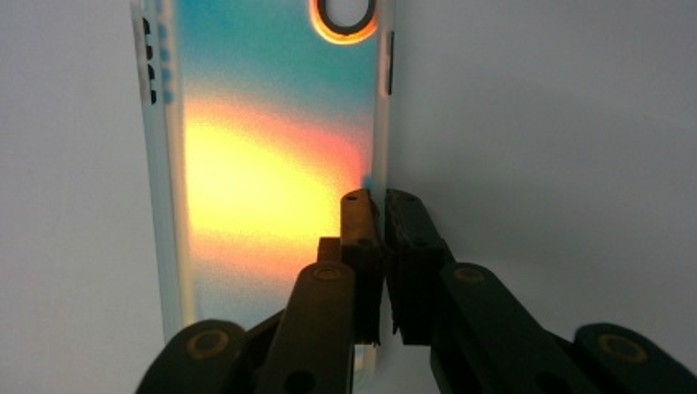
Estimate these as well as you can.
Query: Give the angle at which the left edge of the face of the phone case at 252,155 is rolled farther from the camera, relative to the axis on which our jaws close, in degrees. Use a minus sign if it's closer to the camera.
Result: 8
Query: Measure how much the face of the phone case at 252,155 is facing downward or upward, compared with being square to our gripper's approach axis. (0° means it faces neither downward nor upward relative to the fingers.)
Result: Up by 4 degrees.
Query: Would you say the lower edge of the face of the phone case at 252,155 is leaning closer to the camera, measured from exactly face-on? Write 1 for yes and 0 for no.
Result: 0
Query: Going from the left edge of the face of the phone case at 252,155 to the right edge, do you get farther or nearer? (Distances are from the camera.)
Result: Nearer.
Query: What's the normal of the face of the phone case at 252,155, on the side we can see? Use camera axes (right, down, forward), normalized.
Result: x=-0.13, y=0.24, z=-0.96
